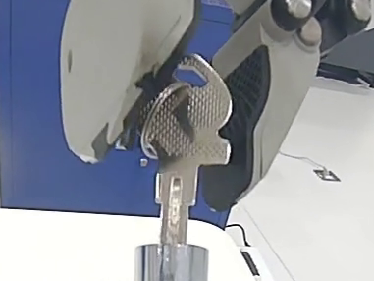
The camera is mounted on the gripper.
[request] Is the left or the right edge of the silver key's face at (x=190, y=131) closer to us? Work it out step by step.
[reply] Normal (right, down, forward): x=0.26, y=0.25, z=-0.93
Result: left
